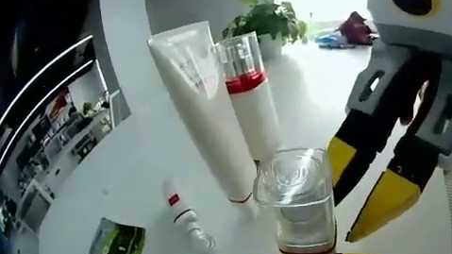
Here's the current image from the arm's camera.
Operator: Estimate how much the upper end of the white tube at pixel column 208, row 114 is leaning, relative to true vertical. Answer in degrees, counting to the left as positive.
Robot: 1
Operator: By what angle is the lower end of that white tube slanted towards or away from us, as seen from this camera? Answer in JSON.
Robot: {"direction": "away", "degrees": 20}
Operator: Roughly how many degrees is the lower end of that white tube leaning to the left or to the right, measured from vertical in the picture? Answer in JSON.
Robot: {"direction": "right", "degrees": 22}
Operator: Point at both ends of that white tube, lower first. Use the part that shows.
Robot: column 251, row 203 and column 177, row 23
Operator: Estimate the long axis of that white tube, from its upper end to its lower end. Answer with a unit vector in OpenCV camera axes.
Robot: x=0.37, y=0.86, z=0.36
